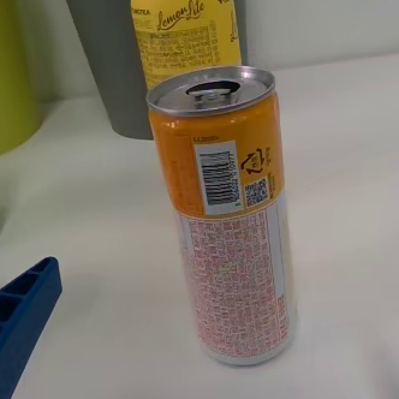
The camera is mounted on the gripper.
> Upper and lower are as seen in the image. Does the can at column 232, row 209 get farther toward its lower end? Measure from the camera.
Yes
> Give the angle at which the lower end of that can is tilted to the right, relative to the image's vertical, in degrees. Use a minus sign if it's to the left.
8
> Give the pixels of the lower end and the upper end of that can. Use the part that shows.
column 254, row 363 and column 212, row 68
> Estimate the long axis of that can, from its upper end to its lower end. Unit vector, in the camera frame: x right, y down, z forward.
x=0.15, y=0.84, z=0.53
